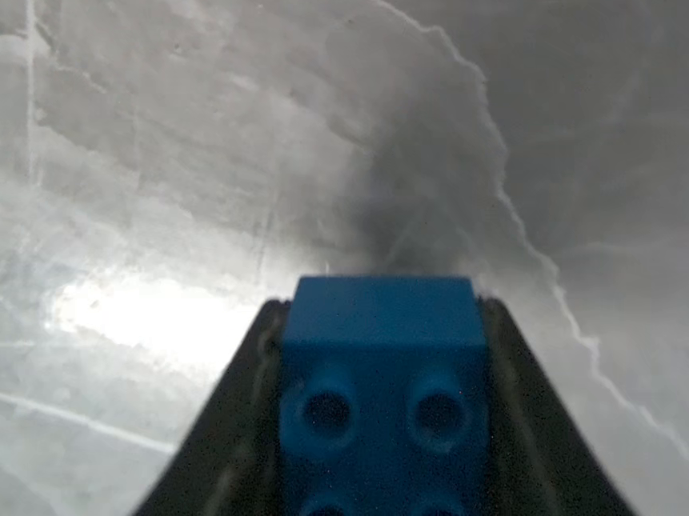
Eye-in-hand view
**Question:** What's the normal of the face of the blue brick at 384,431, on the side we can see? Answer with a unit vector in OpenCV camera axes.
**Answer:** x=0.00, y=0.24, z=-0.97

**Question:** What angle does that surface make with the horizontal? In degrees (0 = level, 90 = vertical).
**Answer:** 12°

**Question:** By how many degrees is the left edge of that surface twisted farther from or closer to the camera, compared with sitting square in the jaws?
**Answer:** 3° closer to the camera

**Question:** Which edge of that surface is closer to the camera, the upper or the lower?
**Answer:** the upper edge

